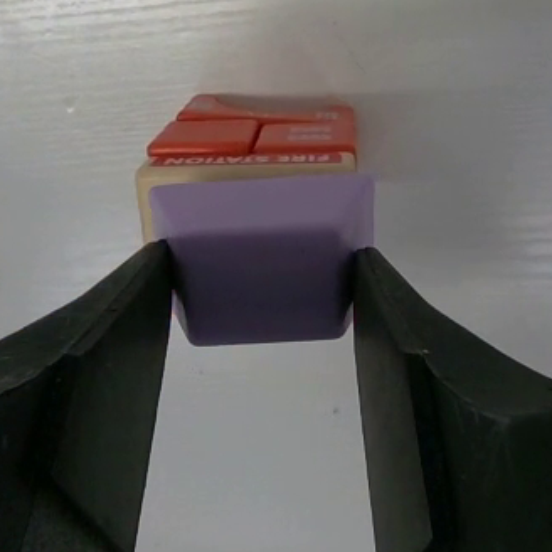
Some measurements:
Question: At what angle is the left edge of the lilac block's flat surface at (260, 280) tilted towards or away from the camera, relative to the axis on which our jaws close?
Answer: 1 degree away from the camera

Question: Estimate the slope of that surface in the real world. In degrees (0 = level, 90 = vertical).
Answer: 4 degrees

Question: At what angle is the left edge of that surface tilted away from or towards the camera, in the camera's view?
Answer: 4 degrees away from the camera

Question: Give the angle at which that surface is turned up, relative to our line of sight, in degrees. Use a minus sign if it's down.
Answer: -25

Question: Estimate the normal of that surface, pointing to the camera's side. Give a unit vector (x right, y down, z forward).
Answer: (-0.04, 0.41, -0.91)

